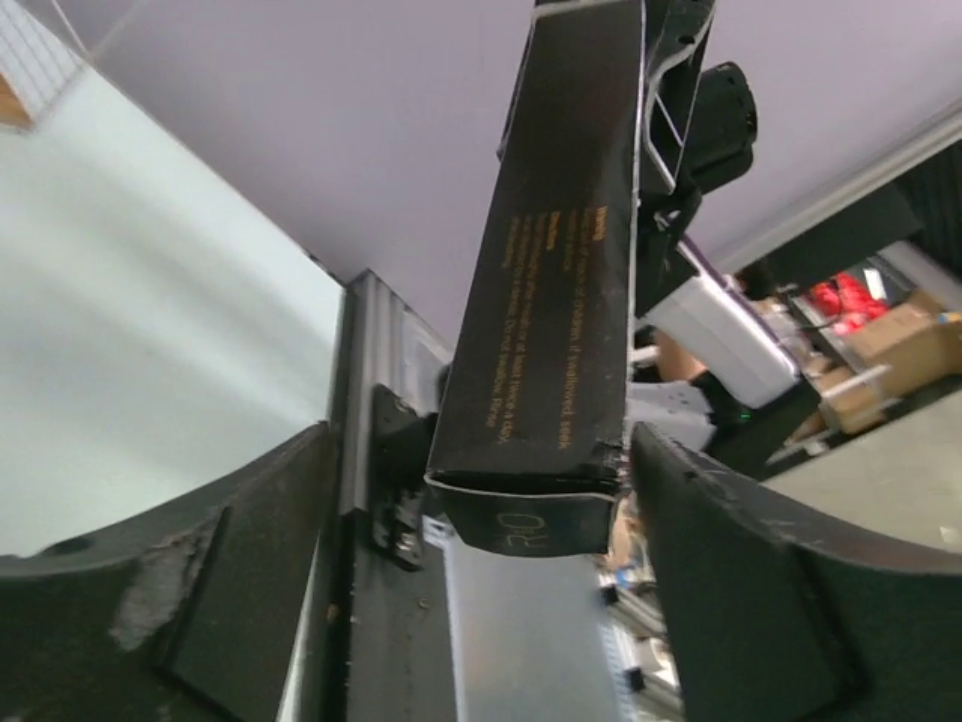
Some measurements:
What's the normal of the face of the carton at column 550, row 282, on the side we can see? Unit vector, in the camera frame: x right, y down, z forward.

(-0.19, -0.55, -0.81)

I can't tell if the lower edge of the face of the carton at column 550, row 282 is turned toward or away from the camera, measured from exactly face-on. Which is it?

Toward the camera.

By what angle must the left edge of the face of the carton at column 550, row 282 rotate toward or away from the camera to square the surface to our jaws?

Turn it 10° toward the camera.

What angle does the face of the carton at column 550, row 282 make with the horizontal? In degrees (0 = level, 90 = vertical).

67°.

